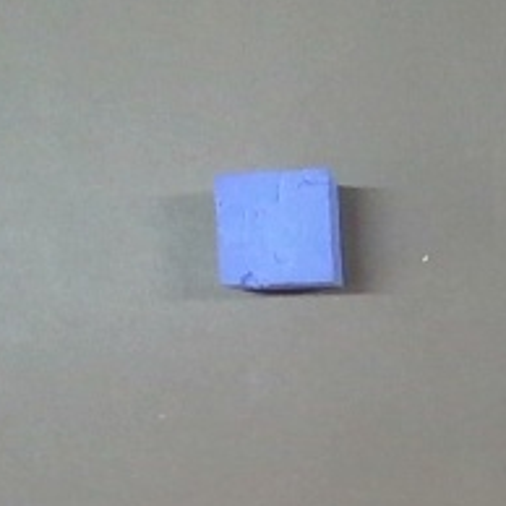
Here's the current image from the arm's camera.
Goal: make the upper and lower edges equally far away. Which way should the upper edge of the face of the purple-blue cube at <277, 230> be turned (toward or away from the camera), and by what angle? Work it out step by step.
Normal (right, down, forward): x=-0.17, y=-0.06, z=-0.98
Result: turn it 5° toward the camera
